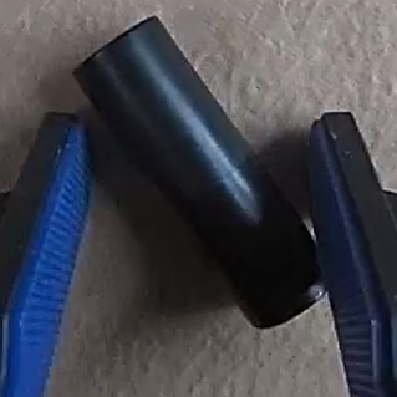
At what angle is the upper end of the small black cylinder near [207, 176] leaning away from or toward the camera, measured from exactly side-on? Toward the camera by 12°
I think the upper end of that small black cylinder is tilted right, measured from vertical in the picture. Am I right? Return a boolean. False
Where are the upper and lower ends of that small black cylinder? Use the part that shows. [108, 43] and [309, 306]
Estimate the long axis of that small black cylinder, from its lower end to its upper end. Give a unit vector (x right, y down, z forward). (-0.59, -0.78, -0.22)
